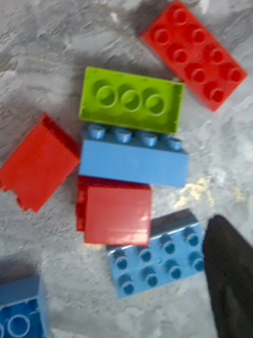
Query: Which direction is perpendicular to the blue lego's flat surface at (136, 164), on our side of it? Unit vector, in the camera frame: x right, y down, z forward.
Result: [0.17, 0.35, -0.92]
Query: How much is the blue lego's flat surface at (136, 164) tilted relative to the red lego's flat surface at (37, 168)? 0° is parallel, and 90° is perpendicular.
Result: 1 degree.
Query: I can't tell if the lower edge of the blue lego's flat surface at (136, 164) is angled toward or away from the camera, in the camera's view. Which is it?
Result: Away.
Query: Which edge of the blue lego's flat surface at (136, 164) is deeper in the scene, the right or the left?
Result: Right.
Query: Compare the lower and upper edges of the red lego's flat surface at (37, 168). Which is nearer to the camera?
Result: Upper.
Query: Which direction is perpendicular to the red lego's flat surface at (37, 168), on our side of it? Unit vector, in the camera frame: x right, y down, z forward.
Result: [0.18, 0.35, -0.92]
